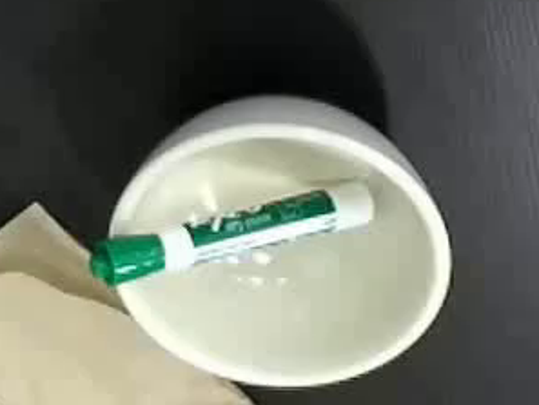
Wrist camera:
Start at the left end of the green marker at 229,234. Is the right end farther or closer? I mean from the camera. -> Farther
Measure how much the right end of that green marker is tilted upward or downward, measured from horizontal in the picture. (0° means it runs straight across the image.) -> 14 deg upward
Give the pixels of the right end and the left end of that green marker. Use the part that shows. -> 372,199 and 90,269
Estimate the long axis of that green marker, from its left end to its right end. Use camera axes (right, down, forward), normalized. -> x=0.88, y=-0.22, z=0.41
